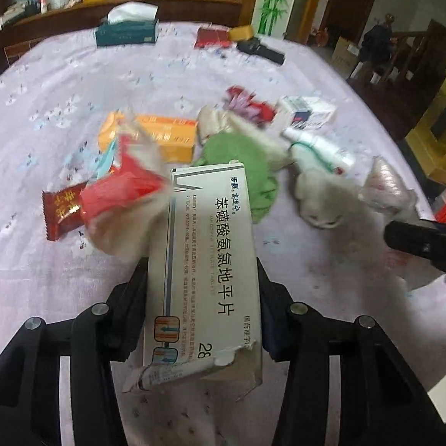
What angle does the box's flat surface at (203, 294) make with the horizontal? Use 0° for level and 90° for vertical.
17°
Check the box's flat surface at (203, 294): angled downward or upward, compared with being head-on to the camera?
Up
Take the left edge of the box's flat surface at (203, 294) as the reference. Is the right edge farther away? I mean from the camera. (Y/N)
N
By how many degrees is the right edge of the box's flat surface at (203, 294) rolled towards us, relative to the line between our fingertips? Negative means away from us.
12
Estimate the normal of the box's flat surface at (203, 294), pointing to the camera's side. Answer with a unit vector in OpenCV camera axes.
(-0.11, -0.42, -0.90)
